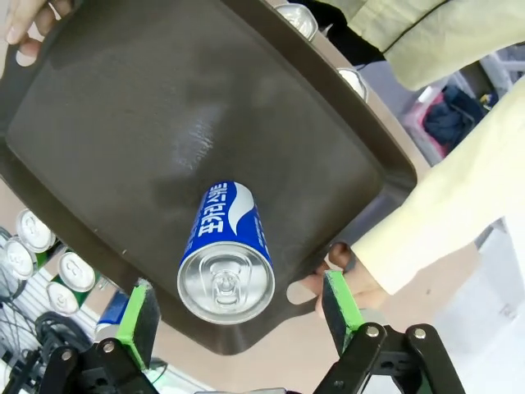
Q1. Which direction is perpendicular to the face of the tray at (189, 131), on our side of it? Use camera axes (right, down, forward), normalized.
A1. [0.11, 0.30, -0.95]

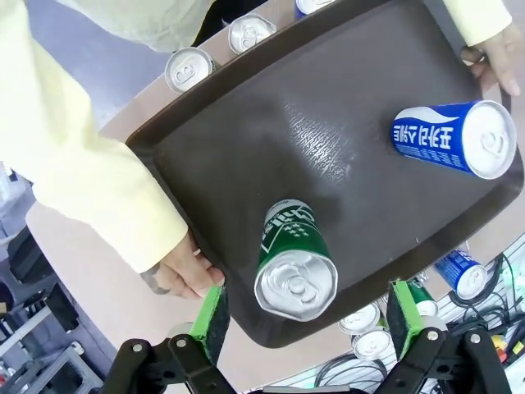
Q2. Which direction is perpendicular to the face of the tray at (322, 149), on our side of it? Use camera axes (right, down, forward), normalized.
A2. [-0.06, 0.25, -0.97]

